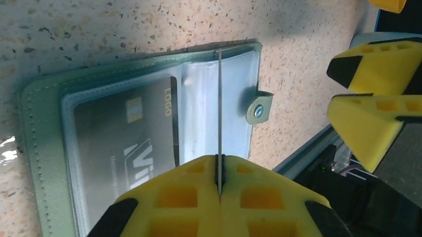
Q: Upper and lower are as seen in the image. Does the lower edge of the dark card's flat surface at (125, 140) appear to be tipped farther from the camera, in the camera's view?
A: yes
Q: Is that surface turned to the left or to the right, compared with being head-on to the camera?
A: to the right
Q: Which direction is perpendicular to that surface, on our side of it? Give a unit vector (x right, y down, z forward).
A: [0.74, 0.29, -0.61]
